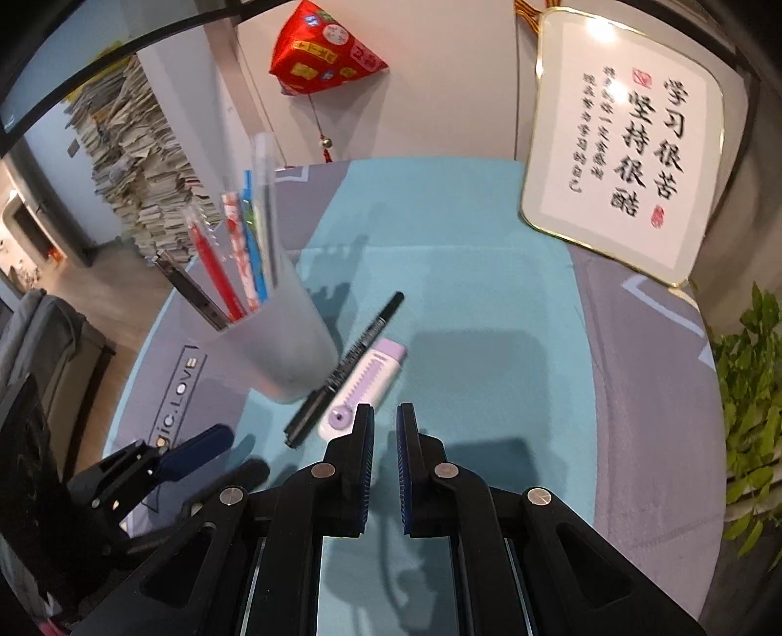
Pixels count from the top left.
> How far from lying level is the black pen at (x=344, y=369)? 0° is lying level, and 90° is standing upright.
2°.
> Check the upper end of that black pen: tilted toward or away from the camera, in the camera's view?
Away.
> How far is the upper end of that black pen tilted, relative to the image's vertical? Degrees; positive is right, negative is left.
37
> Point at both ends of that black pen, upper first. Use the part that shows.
(x=402, y=292) and (x=287, y=445)
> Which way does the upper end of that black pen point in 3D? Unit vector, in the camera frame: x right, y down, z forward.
[0.54, -0.72, 0.43]
